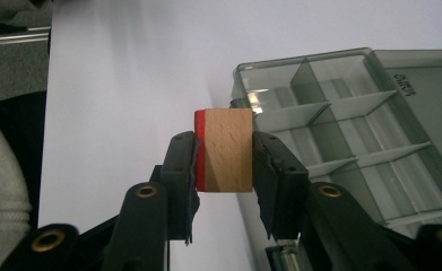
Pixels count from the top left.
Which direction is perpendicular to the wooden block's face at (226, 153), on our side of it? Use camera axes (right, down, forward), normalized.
(0.10, 0.06, -0.99)
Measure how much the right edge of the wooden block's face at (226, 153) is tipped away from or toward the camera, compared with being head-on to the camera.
Away by 7 degrees
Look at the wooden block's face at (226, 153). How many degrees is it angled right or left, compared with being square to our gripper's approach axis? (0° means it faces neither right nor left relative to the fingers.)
Right by 1 degree
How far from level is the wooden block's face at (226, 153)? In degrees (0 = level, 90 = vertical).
28 degrees
